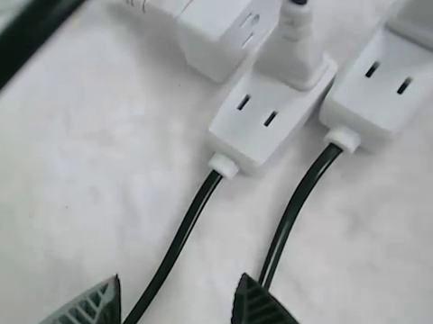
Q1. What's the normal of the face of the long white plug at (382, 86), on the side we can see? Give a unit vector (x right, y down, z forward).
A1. (-0.19, -0.19, -0.96)

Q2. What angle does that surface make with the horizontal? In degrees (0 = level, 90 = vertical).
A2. 9°

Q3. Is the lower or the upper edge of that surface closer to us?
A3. Lower

